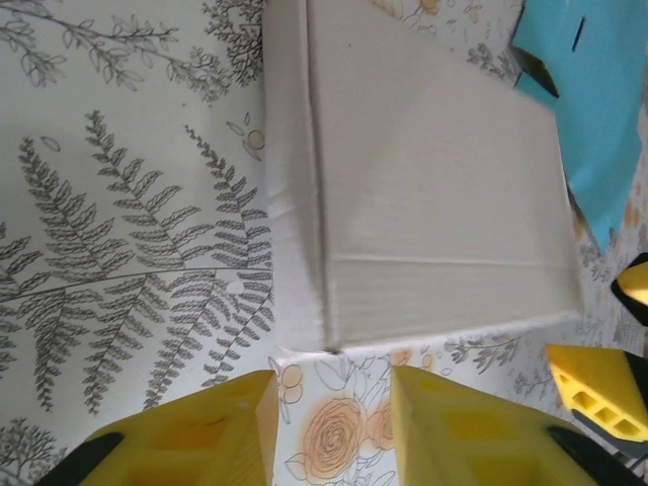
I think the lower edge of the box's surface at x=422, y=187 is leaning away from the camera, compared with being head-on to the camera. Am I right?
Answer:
No.
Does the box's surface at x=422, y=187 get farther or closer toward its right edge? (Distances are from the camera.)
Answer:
Farther.
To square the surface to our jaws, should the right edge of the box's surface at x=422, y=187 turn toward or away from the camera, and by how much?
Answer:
Turn it 39 degrees toward the camera.
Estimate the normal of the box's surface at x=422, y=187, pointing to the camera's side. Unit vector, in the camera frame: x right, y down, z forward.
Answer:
[0.61, -0.15, -0.78]
